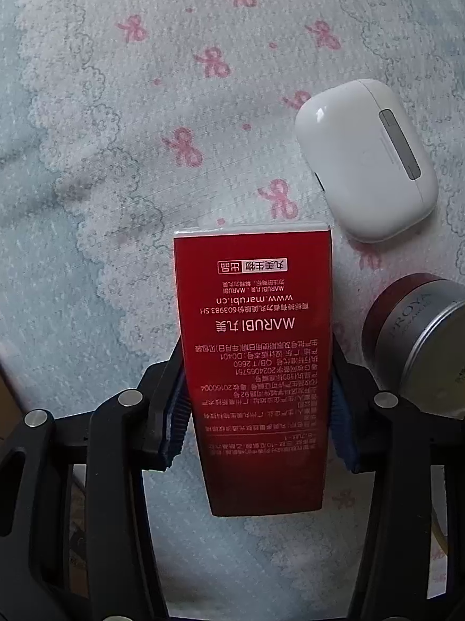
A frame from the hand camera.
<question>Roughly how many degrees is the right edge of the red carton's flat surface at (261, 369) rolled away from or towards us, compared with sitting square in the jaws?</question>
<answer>Away by 1°</answer>
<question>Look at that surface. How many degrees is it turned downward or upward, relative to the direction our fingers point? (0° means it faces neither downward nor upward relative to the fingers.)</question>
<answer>Up by 10°</answer>
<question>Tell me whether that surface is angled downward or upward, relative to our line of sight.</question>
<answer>Down</answer>
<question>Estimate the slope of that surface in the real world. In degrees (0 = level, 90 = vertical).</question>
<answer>2°</answer>
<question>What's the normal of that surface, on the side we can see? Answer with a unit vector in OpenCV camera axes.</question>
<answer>[-0.06, 0.25, -0.97]</answer>
